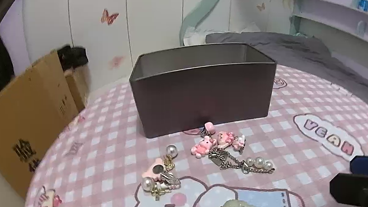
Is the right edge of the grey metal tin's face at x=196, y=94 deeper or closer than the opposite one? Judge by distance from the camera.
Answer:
Deeper
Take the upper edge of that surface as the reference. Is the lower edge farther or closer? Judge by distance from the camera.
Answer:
Farther
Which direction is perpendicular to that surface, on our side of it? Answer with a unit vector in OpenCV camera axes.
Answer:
(0.13, 0.49, -0.86)
